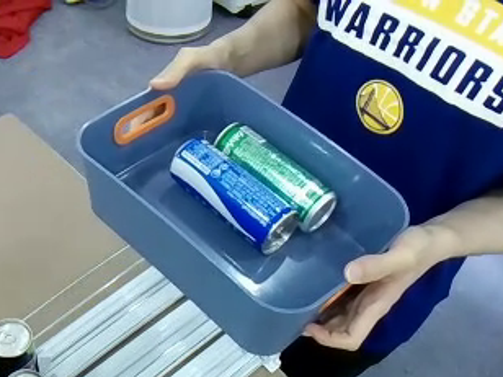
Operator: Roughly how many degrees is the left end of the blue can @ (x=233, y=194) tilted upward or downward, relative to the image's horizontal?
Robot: Up by 38 degrees
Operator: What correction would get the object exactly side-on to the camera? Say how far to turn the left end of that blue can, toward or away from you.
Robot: Turn it toward me by 26 degrees
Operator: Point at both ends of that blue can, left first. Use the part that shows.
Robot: (x=177, y=151) and (x=288, y=239)
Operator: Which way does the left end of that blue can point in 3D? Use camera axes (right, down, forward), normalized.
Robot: x=-0.71, y=-0.57, z=0.41
